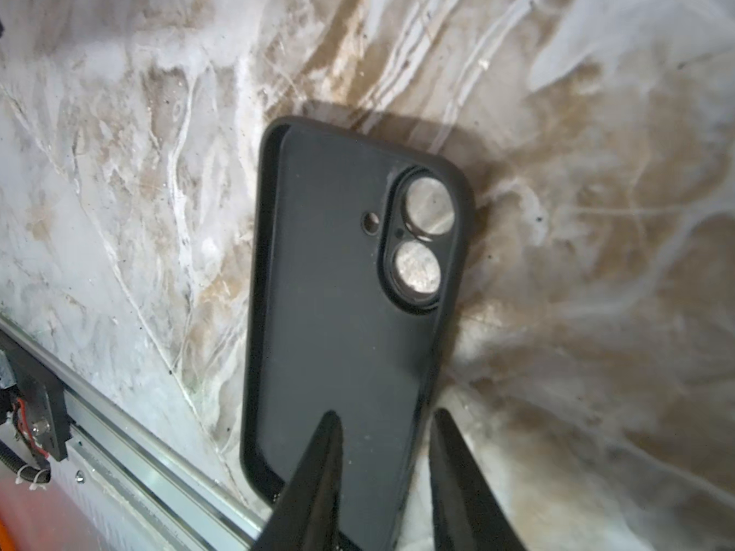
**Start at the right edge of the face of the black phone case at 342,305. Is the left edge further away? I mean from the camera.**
Yes

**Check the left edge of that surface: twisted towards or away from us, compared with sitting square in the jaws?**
Away from us

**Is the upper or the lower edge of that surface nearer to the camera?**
The upper edge

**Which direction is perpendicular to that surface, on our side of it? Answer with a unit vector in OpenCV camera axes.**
[-0.54, 0.30, -0.78]

